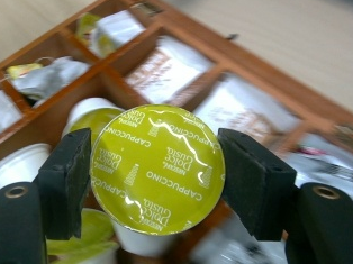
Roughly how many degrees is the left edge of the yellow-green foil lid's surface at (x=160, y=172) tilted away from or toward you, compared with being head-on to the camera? Toward by 3 degrees
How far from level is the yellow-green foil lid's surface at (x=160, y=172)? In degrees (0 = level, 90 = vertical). 19 degrees
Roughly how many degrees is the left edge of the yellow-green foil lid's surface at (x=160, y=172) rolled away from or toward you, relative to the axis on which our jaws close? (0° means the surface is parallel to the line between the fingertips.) Away by 4 degrees
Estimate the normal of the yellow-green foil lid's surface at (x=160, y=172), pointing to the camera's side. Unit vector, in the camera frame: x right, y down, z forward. [0.11, -0.14, -0.98]
